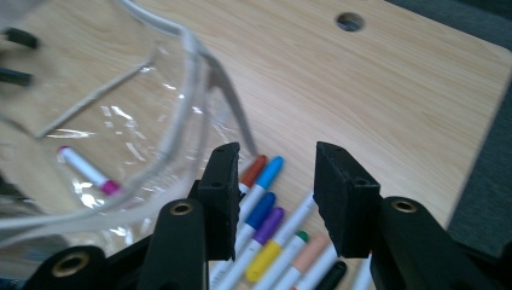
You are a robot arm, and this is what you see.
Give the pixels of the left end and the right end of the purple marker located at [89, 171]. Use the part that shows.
[59, 148] and [116, 192]
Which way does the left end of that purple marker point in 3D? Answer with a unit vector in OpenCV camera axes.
[-0.83, -0.53, 0.18]
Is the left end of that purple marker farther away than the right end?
Yes
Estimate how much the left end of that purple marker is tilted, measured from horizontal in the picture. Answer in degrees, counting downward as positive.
-38
